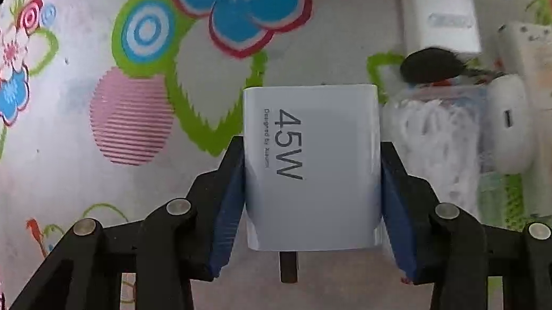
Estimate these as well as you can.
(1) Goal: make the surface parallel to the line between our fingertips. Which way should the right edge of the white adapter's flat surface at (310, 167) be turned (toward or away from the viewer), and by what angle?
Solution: Turn it away from the viewer by 2°
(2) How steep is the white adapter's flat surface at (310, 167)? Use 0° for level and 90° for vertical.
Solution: 5°
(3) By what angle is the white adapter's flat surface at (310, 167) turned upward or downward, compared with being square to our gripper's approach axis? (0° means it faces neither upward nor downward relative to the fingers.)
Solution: Up by 31°
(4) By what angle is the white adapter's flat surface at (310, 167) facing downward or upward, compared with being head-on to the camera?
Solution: Down by 3°
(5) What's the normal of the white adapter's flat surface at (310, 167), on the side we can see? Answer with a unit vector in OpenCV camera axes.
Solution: (-0.12, 0.01, -0.99)
